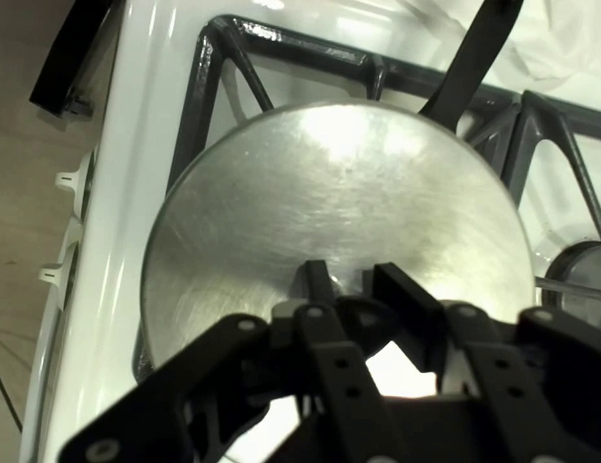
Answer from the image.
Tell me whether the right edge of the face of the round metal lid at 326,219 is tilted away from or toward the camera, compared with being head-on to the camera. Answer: Away.
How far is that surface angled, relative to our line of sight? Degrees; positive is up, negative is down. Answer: -2
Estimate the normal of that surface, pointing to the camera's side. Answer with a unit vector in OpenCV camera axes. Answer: x=0.11, y=0.06, z=-0.99
